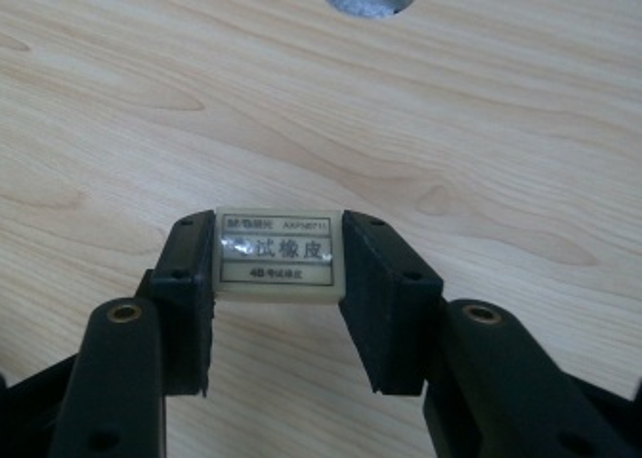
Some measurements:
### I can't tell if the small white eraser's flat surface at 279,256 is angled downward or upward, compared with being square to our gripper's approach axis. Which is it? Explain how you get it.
Normal (right, down, forward): x=0.17, y=-0.36, z=-0.92
Fingers: x=-0.19, y=-0.31, z=0.93
Result: upward

